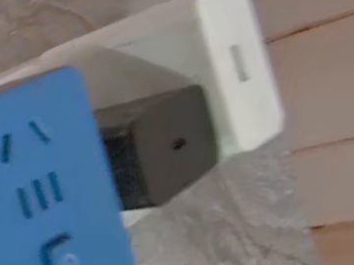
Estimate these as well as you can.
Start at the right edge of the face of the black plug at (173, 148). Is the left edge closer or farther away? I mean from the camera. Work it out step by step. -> Normal (right, down, forward): [0.88, -0.18, -0.43]
Result: Closer
